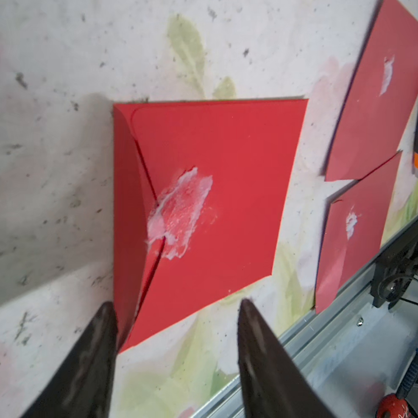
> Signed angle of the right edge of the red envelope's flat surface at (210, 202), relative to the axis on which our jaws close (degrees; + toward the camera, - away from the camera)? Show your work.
Normal (right, down, forward): [0.61, 0.43, -0.67]
Line between the fingertips: [0.99, -0.01, 0.11]
Result: -32
